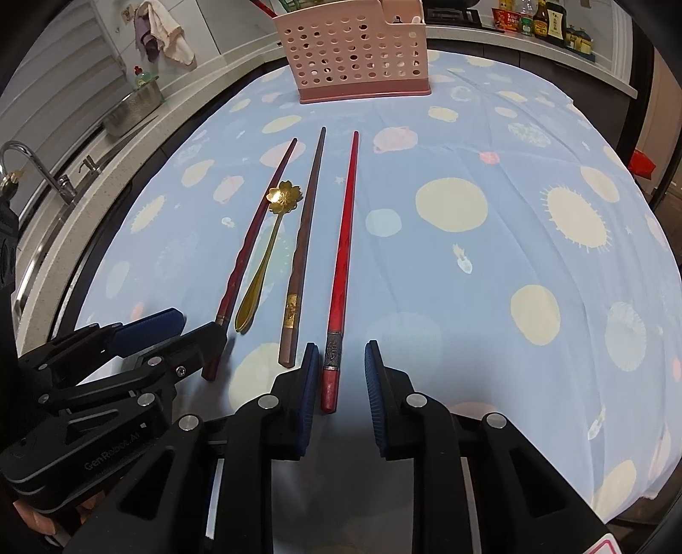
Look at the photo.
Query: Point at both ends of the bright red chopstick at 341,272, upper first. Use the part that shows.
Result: 356,131 and 327,413
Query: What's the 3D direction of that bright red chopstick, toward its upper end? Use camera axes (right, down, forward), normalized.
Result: x=0.09, y=-0.85, z=0.52
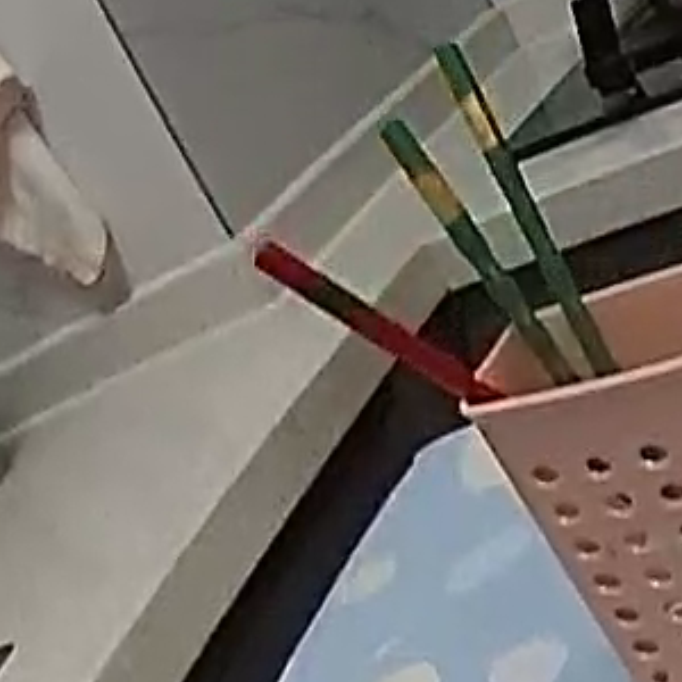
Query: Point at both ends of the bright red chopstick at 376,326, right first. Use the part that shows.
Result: 497,406 and 255,246
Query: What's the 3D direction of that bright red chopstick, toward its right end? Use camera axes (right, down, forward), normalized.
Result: x=0.81, y=0.52, z=0.27
